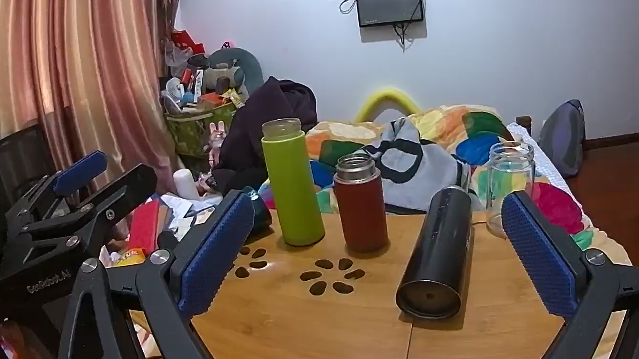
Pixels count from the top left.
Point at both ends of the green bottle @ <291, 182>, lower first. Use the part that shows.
<305, 245> and <280, 119>

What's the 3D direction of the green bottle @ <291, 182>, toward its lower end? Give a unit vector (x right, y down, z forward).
x=0.15, y=0.93, z=0.33

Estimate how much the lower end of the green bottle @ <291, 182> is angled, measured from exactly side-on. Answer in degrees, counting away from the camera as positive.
20

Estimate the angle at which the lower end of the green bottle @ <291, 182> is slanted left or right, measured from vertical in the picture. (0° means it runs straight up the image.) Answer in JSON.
{"direction": "right", "degrees": 11}

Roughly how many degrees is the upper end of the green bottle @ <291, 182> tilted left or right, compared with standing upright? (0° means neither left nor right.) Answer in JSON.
{"direction": "none", "degrees": 0}

